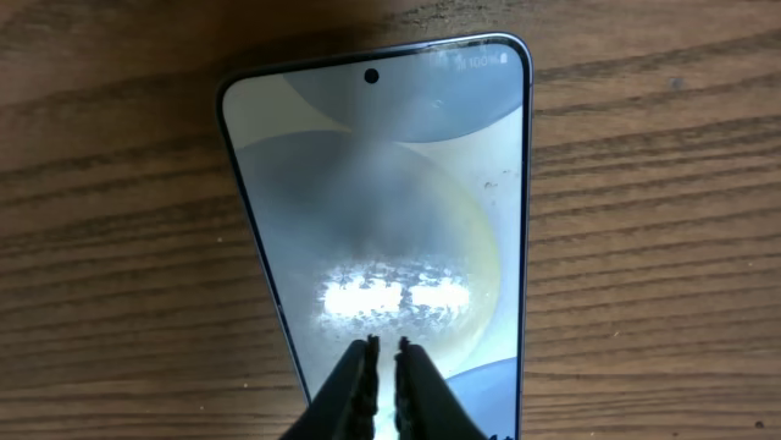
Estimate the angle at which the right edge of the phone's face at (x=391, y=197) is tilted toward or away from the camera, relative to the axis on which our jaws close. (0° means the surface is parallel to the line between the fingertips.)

4° away from the camera.

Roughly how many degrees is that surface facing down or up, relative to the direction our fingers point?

1° down.

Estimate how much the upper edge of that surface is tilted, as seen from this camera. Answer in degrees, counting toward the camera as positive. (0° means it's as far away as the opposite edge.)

24

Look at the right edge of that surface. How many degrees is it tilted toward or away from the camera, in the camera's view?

4° away from the camera.

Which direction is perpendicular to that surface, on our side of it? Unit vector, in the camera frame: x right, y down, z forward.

[0.06, 0.45, -0.89]

